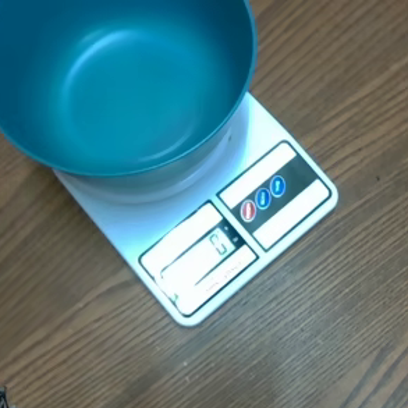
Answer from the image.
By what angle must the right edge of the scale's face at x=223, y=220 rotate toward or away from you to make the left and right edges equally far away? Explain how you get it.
Normal (right, down, forward): x=0.00, y=-0.25, z=-0.97
Result: turn it toward me by 2 degrees
